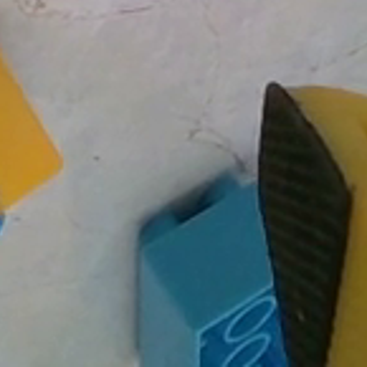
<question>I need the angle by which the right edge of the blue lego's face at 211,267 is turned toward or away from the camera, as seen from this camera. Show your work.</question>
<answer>Normal (right, down, forward): [-0.02, -0.50, -0.87]
Result: 0°</answer>
